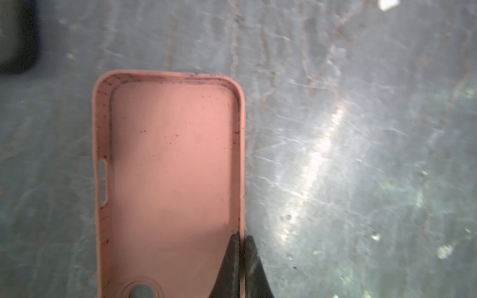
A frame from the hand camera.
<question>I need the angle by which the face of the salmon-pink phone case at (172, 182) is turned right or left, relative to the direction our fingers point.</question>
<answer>Right by 3°</answer>
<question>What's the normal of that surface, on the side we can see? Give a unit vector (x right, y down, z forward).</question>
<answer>(0.03, 0.06, -1.00)</answer>
